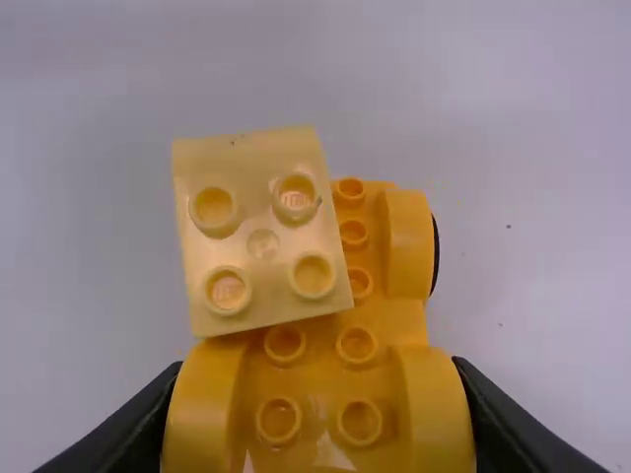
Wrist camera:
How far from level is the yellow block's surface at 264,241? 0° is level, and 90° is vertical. 20 degrees.
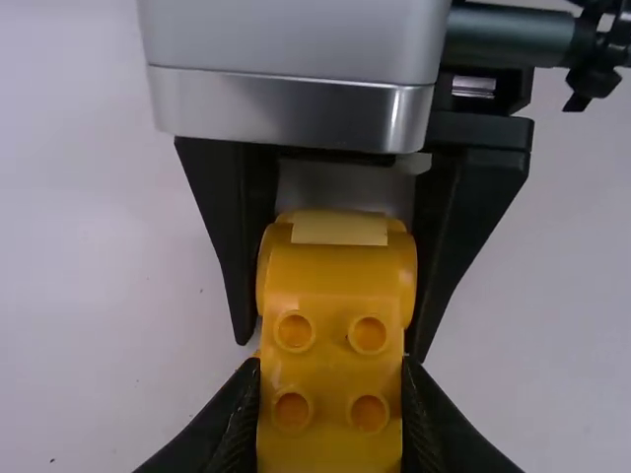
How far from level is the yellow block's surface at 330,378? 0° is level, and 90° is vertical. 5 degrees.
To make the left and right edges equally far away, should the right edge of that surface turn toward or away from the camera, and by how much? Turn it away from the camera by 2 degrees.
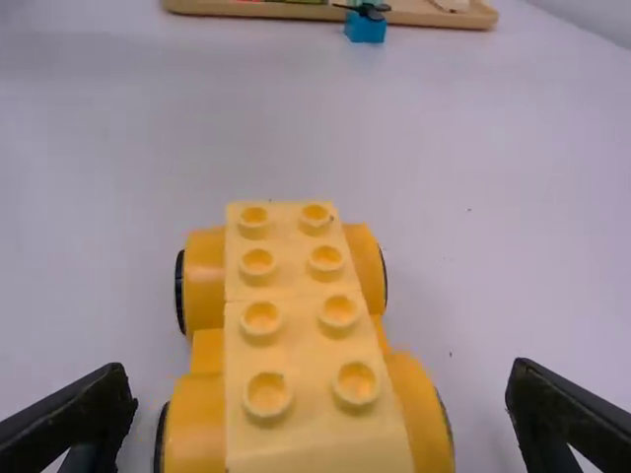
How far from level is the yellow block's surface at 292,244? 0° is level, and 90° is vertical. 1 degree.
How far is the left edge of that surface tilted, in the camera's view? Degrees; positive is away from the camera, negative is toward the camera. -1
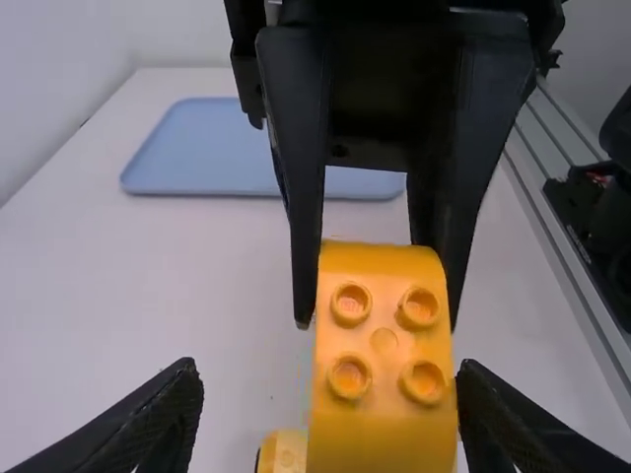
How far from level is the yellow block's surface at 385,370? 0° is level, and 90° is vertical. 23 degrees.
